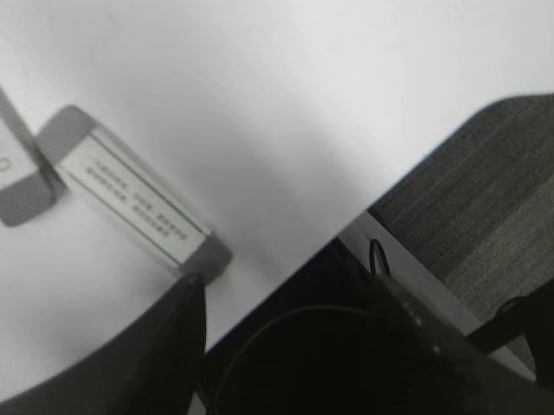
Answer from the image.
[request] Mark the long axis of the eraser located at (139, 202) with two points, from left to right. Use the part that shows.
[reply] (48, 121) and (219, 274)
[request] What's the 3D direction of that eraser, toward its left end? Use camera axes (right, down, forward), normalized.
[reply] (-0.67, -0.68, -0.29)
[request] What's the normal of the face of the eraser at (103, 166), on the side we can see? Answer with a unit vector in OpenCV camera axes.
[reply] (0.30, 0.16, -0.94)
